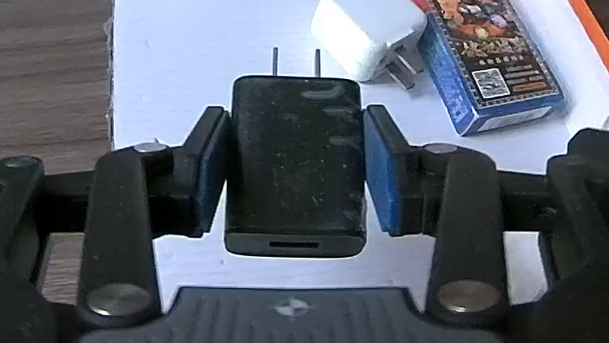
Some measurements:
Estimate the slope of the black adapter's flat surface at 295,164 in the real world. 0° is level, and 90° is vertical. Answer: 13°
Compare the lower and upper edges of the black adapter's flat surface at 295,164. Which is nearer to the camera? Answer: The lower edge
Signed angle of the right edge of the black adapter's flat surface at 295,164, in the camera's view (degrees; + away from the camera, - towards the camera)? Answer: 1
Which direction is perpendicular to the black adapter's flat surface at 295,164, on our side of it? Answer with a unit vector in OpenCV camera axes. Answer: [0.03, -0.36, -0.93]
